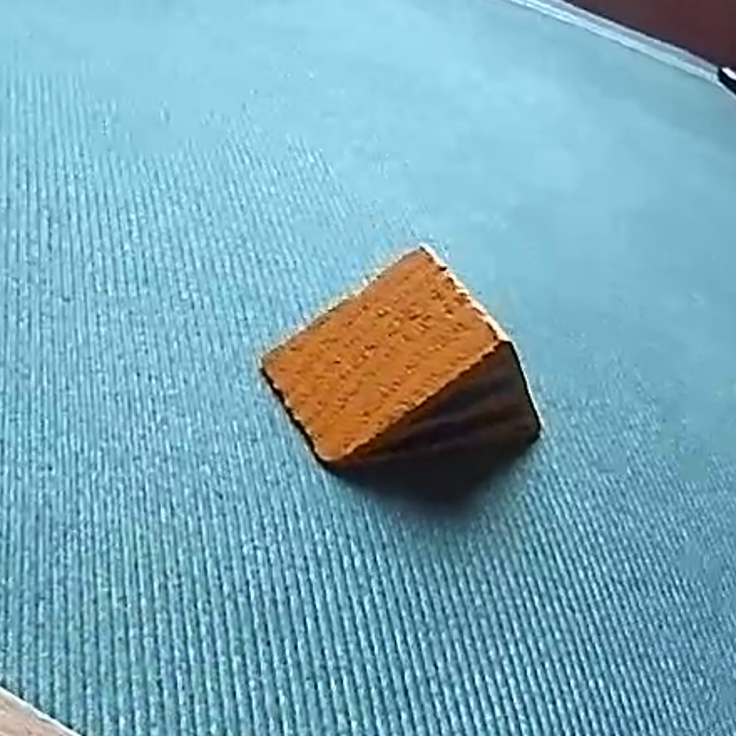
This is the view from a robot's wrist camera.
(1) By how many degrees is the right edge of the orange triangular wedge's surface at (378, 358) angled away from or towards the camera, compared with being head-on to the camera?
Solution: towards by 19°
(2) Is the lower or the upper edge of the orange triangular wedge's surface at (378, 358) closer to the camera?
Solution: lower
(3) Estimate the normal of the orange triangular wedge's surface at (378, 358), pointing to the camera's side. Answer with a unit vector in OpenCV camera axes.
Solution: x=-0.29, y=-0.46, z=-0.84
